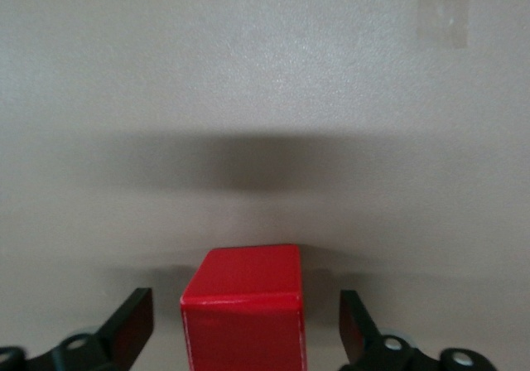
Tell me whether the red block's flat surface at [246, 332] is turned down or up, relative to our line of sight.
Down.

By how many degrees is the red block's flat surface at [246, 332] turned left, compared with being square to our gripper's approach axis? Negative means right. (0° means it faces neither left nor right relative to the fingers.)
3

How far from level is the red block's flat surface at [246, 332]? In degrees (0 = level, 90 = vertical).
0 degrees.

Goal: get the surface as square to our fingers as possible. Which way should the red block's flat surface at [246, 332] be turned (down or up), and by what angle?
Turn it up by 5 degrees.

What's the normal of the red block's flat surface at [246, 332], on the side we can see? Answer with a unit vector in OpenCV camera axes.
[-0.06, 0.21, -0.98]

